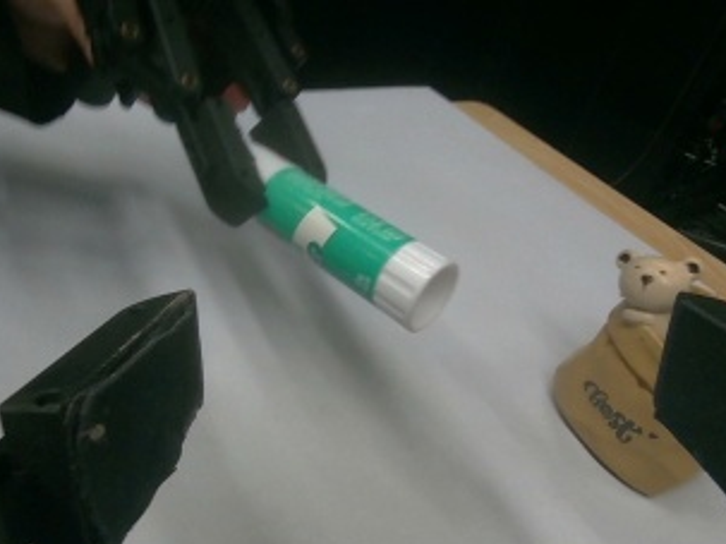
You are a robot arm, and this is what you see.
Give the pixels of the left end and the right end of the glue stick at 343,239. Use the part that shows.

241,164 and 441,310

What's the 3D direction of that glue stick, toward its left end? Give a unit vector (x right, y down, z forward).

x=-0.70, y=-0.53, z=0.48

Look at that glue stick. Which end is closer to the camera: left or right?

right

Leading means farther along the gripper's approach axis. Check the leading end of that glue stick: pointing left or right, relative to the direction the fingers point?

left

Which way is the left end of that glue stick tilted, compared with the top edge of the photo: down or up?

up

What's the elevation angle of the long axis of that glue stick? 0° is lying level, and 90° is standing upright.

1°

